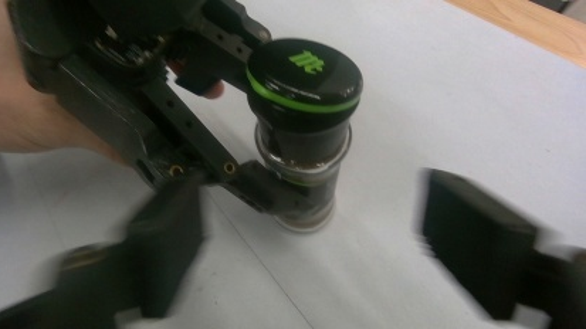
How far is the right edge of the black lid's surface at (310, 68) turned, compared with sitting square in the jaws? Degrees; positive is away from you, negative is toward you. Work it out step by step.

Normal (right, down, forward): [0.09, -0.55, -0.83]
Line between the fingertips: [1.00, 0.01, 0.03]
Result: 3

